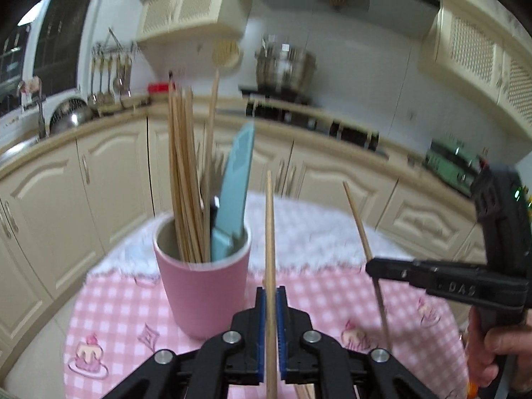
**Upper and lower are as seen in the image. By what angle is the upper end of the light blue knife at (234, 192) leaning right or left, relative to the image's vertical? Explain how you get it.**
Ends: upper (248, 122); lower (222, 263)
Result: 11° right

